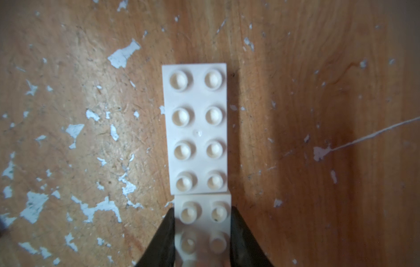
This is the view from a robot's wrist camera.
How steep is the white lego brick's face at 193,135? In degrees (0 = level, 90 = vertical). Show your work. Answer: Normal (right, down, forward): [0.16, 0.16, -0.97]
Up: [0.09, 0.16, -0.98]
Result: 4 degrees.
